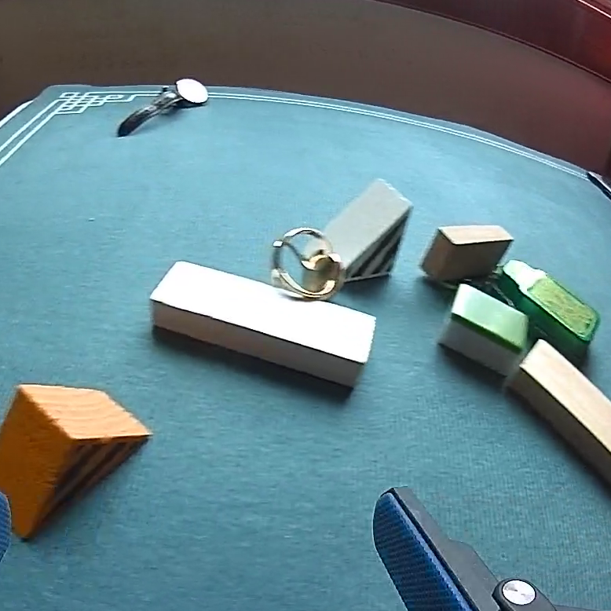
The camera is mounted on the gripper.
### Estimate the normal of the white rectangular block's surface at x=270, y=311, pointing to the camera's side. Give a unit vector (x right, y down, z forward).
x=0.18, y=-0.73, z=-0.66

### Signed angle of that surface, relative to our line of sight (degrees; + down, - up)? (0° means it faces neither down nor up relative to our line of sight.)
-47

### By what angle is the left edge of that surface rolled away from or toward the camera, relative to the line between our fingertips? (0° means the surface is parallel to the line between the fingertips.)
0°

